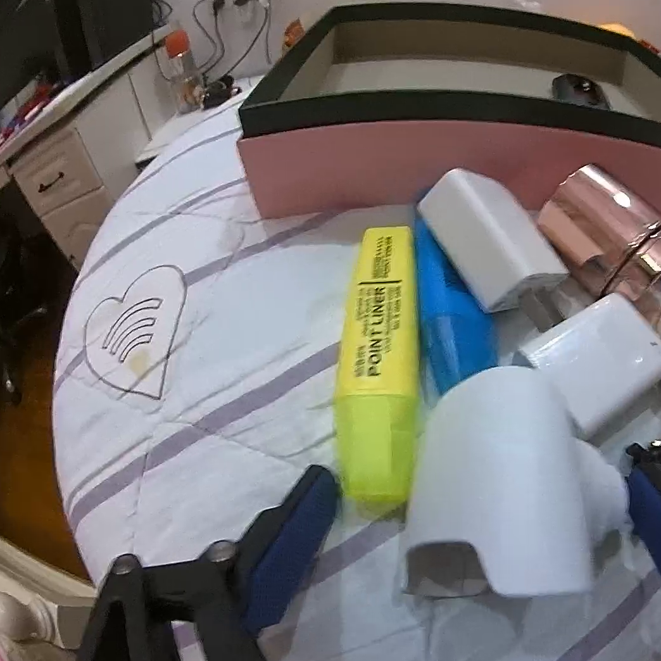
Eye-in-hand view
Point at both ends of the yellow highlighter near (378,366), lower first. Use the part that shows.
(377,508) and (388,225)

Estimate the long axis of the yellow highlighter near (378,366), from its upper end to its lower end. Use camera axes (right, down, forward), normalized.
[-0.11, 0.83, -0.54]

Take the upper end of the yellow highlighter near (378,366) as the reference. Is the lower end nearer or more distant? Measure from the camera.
nearer

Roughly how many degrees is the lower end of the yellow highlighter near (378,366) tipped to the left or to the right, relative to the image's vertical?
2° left

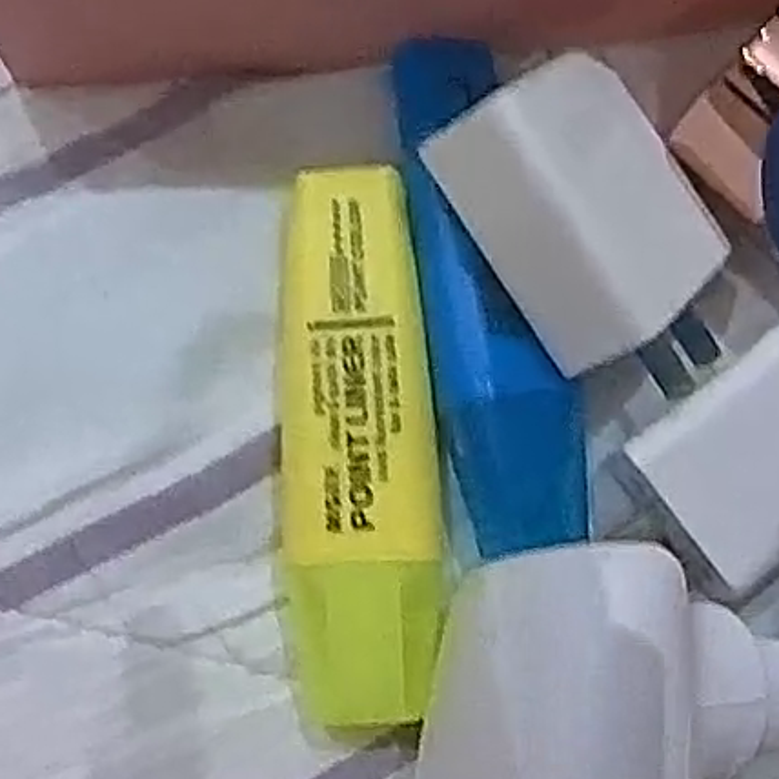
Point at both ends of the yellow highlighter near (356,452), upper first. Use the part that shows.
(338,167) and (373,731)

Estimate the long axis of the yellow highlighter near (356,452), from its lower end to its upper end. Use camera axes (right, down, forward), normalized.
[-0.08, -0.98, 0.19]

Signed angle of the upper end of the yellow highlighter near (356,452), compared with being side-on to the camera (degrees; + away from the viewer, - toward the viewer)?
8

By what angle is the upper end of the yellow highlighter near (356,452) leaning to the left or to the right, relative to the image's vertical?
4° left

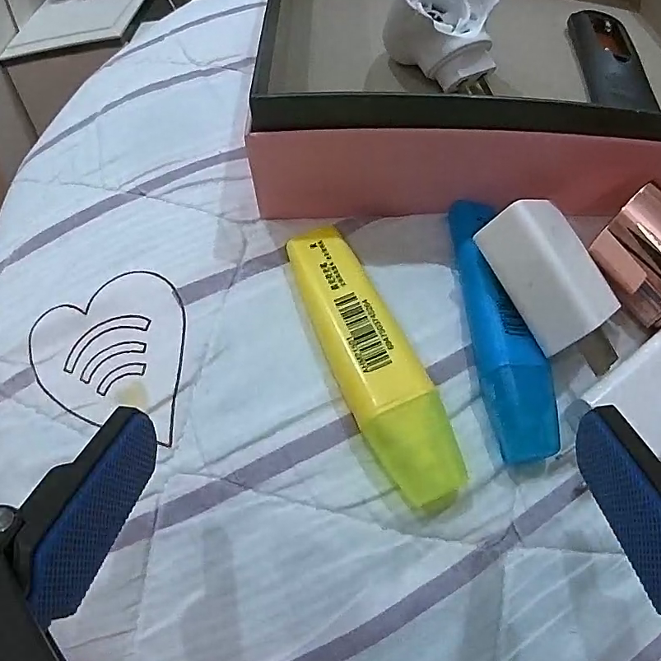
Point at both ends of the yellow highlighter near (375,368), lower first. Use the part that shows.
(446,503) and (306,231)

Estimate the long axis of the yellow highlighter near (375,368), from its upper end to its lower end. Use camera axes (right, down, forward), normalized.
[0.38, 0.81, -0.44]

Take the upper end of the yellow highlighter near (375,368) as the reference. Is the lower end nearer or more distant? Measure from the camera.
nearer

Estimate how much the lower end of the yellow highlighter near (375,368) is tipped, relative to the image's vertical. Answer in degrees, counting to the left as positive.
-27

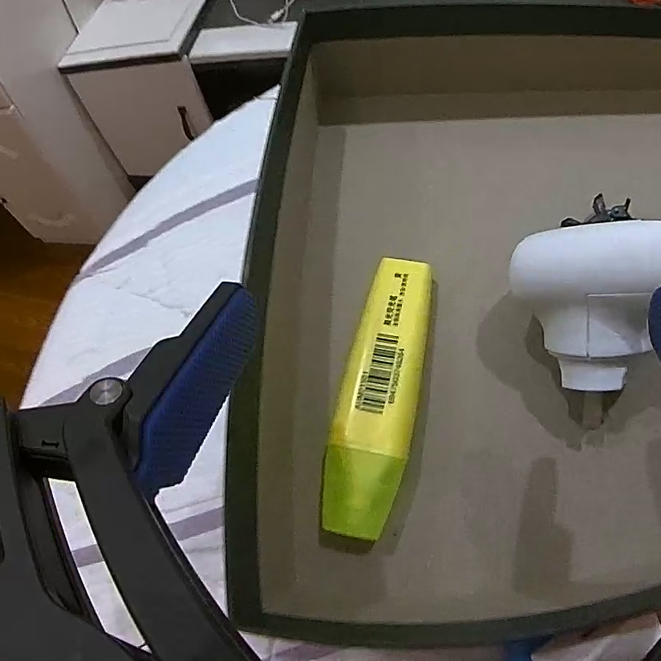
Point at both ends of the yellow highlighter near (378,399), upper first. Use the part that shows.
(405,259) and (351,537)

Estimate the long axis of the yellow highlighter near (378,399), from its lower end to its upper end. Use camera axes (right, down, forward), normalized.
[0.25, -0.92, 0.32]

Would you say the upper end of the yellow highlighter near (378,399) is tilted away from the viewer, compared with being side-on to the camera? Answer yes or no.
yes

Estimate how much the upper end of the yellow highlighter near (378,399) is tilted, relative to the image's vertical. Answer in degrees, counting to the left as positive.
-11

